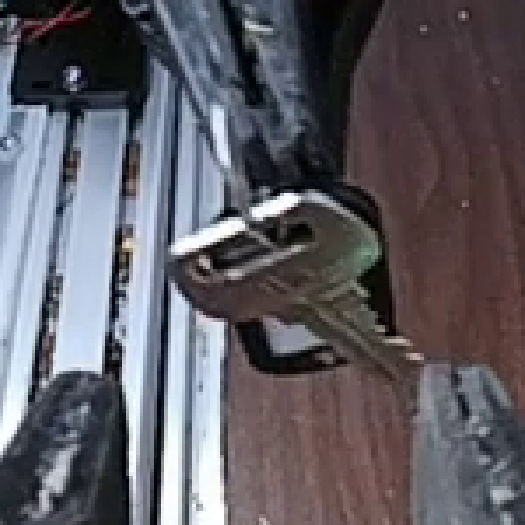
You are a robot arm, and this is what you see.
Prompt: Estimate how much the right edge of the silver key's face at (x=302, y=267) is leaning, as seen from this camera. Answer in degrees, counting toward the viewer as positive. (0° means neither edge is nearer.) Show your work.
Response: Normal (right, down, forward): x=0.18, y=0.48, z=-0.86
Result: -14

